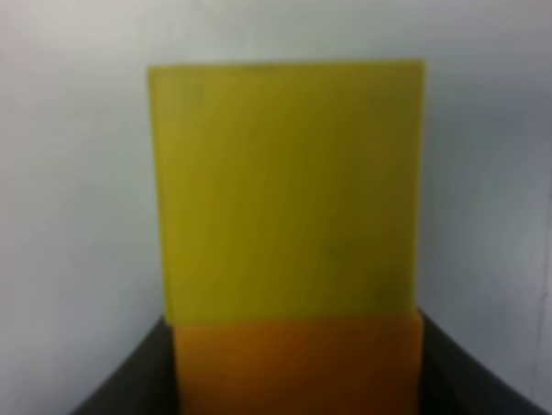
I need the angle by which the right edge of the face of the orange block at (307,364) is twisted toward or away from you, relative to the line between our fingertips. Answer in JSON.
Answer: {"direction": "toward", "degrees": 1}
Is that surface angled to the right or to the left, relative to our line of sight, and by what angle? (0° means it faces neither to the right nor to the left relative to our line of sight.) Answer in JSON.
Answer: {"direction": "right", "degrees": 6}
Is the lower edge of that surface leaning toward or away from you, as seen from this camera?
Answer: away
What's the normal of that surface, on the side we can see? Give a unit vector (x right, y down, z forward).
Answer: [0.04, 0.19, -0.98]
